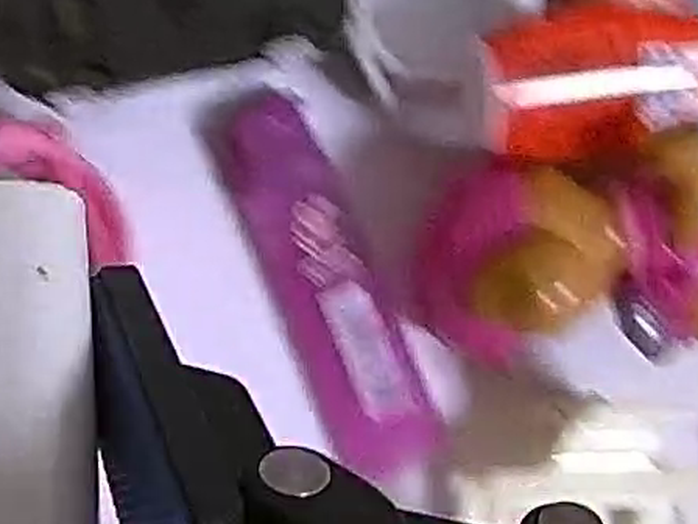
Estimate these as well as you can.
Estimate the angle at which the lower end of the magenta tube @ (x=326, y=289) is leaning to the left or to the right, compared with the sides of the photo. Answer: 22° to the right.
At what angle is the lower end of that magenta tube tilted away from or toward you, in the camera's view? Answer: 6° toward me.
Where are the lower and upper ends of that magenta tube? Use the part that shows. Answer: (x=401, y=485) and (x=240, y=94)
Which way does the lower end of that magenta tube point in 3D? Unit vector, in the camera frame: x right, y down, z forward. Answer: (0.41, 0.90, -0.11)
